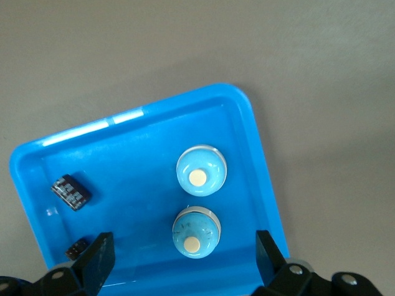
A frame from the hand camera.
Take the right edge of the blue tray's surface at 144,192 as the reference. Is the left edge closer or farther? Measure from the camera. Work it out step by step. Normal (right, down, forward): x=-0.16, y=0.16, z=-0.97
Result: farther
